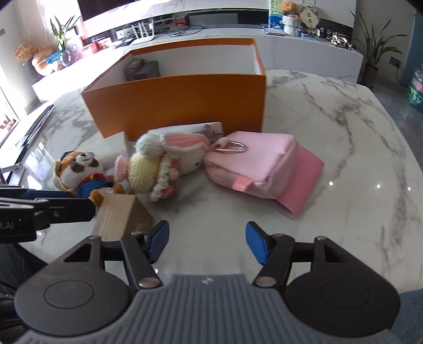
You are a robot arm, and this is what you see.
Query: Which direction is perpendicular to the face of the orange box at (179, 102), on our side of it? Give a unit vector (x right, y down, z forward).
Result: [-0.12, 0.78, -0.61]
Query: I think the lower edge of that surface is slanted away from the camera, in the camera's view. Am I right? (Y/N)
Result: Y
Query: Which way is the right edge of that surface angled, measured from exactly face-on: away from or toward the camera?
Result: Toward the camera.
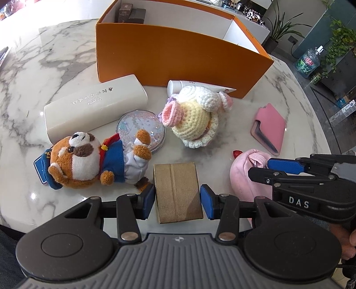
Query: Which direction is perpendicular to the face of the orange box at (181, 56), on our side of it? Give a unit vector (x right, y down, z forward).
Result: [0.10, 0.90, -0.43]
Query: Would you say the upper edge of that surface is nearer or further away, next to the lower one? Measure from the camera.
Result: Nearer.
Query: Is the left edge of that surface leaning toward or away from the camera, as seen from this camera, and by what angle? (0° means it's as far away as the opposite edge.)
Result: Toward the camera by 8°.
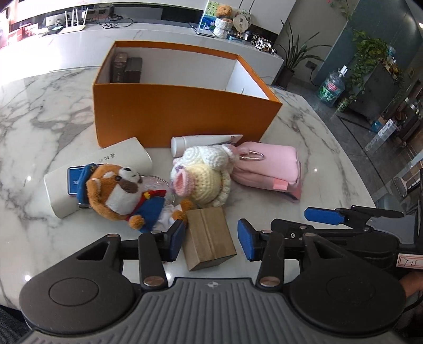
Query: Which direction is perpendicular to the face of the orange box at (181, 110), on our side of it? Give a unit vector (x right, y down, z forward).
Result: [0.25, 0.80, -0.55]
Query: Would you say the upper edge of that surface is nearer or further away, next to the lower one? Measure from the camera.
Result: Nearer.
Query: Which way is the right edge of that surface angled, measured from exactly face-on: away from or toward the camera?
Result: Away from the camera.
